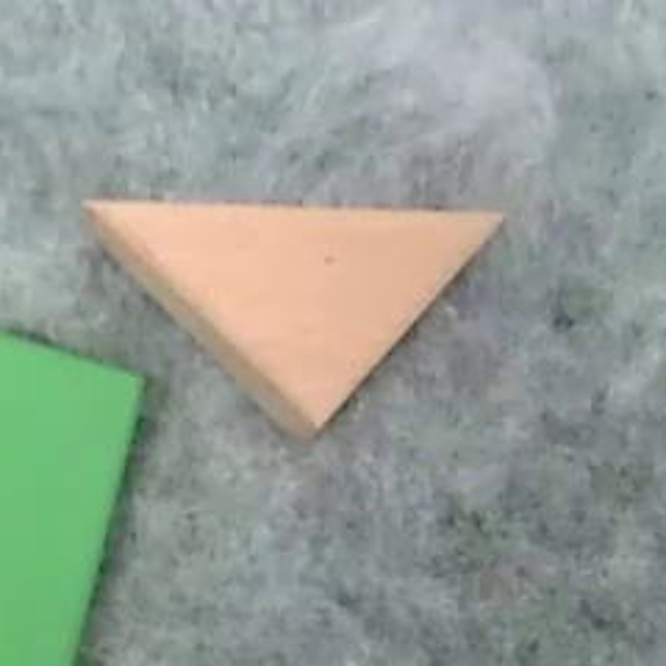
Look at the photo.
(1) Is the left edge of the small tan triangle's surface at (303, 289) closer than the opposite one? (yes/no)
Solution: Yes.
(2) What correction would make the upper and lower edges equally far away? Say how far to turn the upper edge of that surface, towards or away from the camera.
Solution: Turn it towards the camera by 21°.
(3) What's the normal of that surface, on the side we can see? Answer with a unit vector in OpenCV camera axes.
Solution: [0.29, -0.31, -0.91]
